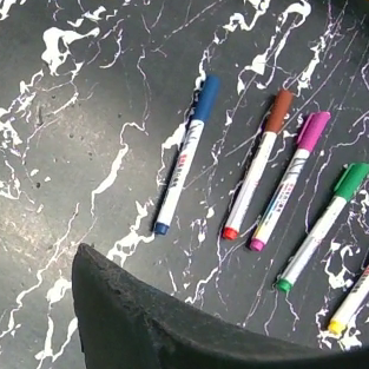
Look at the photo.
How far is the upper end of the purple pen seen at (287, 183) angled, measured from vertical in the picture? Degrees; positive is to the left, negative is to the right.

-25

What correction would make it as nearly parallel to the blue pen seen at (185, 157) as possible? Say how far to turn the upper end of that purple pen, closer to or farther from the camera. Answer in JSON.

{"turn": "closer", "degrees": 6}

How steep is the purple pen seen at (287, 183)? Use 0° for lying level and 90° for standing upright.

1 degree

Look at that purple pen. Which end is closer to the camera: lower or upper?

the lower end

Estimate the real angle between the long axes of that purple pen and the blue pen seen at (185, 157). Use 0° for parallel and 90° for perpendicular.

9 degrees

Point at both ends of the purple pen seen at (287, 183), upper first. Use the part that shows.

(321, 110) and (256, 251)

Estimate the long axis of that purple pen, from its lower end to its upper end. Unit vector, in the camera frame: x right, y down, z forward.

x=0.40, y=-0.83, z=0.40

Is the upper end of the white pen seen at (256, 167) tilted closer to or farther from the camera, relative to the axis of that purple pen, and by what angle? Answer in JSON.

{"direction": "closer", "degrees": 4}

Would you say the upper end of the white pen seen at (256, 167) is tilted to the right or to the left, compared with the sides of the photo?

right

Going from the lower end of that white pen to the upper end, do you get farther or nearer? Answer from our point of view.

farther

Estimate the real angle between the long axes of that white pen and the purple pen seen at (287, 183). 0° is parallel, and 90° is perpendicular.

5 degrees

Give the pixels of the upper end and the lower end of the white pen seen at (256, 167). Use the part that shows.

(288, 90) and (226, 239)

